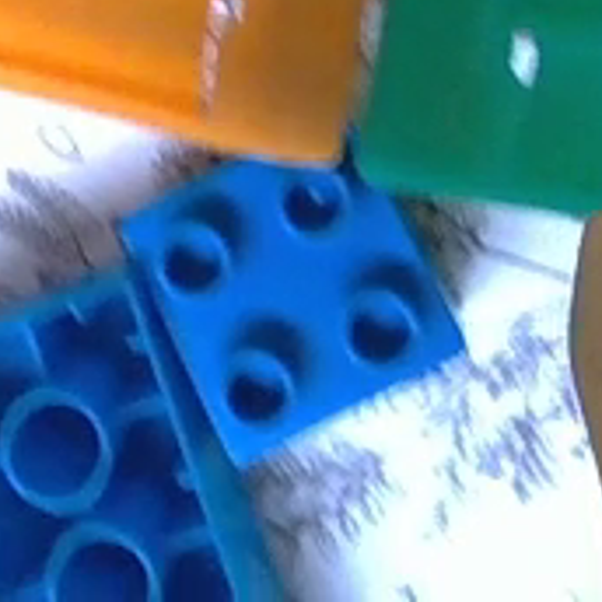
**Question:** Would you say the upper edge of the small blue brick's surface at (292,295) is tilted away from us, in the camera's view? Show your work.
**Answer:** Normal (right, down, forward): (-0.07, 0.22, -0.97)
Result: Nope.

